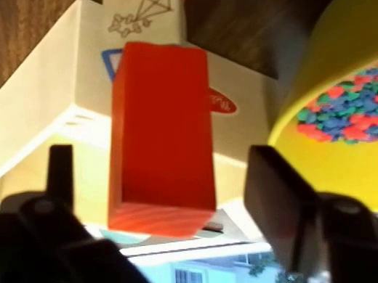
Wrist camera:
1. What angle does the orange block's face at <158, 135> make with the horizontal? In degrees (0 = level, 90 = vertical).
89 deg
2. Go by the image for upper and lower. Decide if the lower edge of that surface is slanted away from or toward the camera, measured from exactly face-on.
Toward
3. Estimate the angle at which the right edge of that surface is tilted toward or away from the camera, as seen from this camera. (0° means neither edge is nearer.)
Away by 13 deg
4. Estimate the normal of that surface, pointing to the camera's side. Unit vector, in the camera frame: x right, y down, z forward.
x=0.25, y=-0.44, z=-0.87
